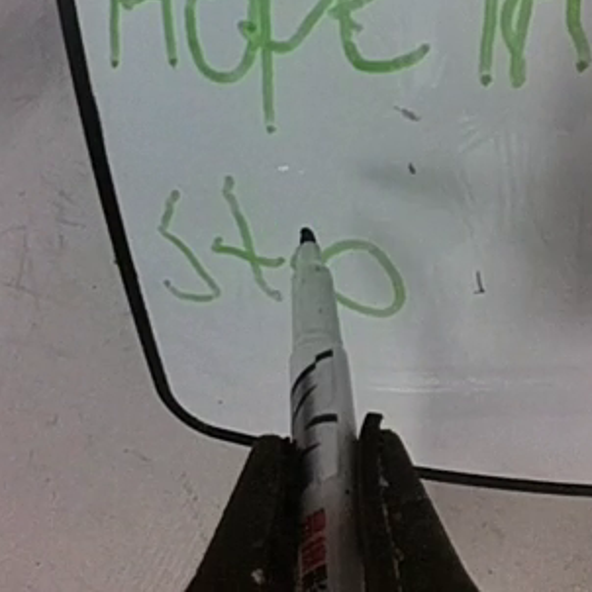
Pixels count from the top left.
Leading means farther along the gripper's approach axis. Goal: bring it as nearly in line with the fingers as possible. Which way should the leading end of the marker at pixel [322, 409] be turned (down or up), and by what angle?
Turn it 4 degrees up
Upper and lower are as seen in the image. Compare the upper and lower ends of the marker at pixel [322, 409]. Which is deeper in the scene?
Upper
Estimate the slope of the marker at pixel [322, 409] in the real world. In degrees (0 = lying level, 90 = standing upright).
31 degrees
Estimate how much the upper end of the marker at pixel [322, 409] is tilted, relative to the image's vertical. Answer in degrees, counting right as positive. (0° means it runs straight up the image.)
-3
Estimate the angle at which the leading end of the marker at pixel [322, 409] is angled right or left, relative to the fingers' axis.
2 degrees left
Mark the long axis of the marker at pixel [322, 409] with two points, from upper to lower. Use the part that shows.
[312, 227] and [333, 591]
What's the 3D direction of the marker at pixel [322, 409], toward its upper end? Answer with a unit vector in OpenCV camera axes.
[-0.01, -0.60, 0.80]
